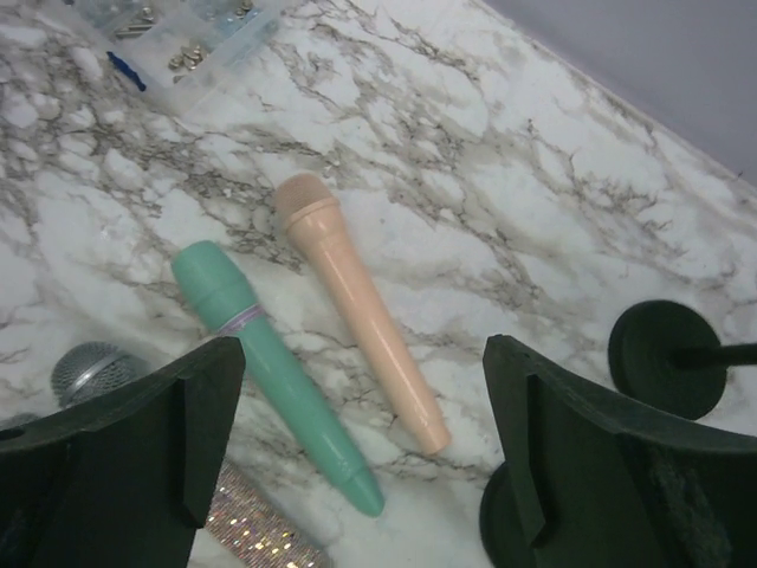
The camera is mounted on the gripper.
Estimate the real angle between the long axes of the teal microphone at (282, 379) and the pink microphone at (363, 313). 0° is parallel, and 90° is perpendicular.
5°
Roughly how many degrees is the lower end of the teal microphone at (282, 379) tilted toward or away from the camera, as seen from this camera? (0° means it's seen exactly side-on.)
4° away
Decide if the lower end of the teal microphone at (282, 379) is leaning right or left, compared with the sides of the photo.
Right
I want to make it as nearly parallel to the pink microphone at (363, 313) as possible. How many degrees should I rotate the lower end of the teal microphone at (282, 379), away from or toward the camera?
Turn it 3° away from the camera
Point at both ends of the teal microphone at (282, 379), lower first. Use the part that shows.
(377, 516) and (191, 245)
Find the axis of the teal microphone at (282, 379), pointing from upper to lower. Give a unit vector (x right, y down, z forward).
[0.56, 0.83, 0.00]
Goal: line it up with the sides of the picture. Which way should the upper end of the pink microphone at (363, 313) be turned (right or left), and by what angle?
Turn it 29° right
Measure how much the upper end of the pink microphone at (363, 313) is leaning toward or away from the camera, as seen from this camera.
5° toward
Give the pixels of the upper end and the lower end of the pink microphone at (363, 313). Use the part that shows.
(288, 179) and (440, 450)
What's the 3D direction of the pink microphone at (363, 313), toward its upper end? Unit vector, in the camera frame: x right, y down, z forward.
[-0.49, -0.87, -0.04]
